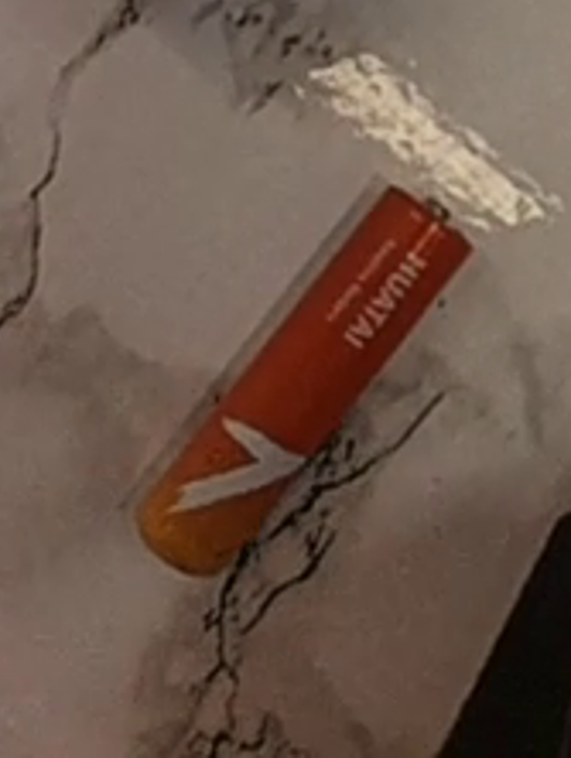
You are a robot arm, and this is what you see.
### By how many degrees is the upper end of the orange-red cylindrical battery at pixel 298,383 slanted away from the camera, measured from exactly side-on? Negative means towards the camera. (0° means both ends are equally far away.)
-12

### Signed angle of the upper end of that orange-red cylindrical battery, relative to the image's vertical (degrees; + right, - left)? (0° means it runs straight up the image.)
37

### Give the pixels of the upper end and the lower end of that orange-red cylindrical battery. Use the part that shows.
432,207 and 164,560

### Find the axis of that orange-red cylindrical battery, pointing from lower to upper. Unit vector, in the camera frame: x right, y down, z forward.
[0.59, -0.78, -0.20]

